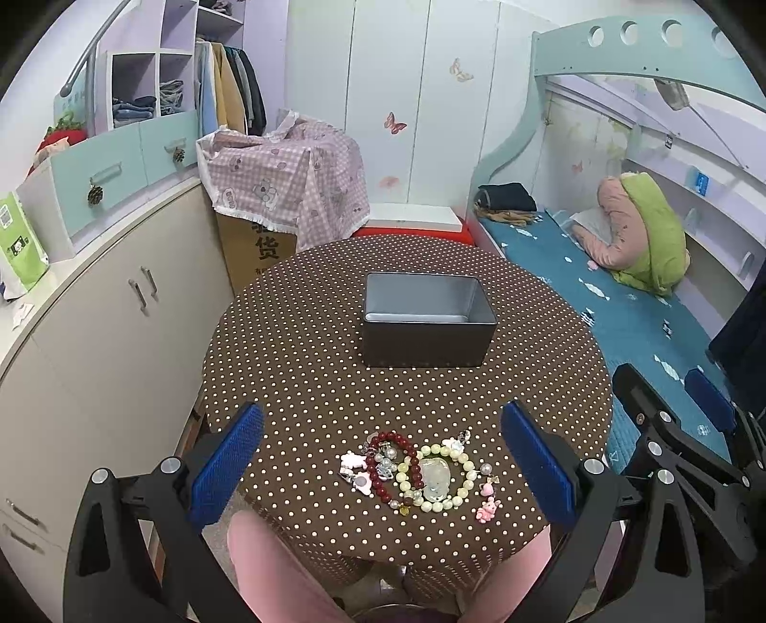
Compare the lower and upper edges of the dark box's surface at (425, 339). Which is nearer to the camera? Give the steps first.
Normal (right, down, forward): [0.02, 0.63, -0.78]
Result: The upper edge.
